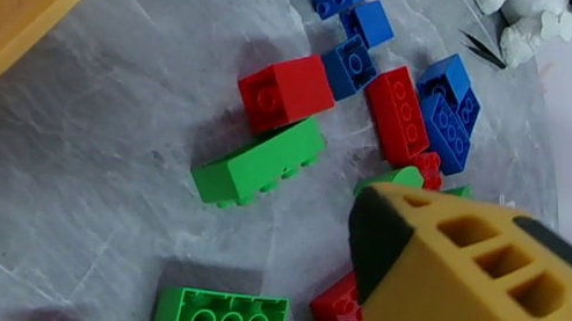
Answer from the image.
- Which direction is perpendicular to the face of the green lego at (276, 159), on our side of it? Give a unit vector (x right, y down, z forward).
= [0.67, -0.12, -0.73]
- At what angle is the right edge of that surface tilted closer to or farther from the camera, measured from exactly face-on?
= 41° farther
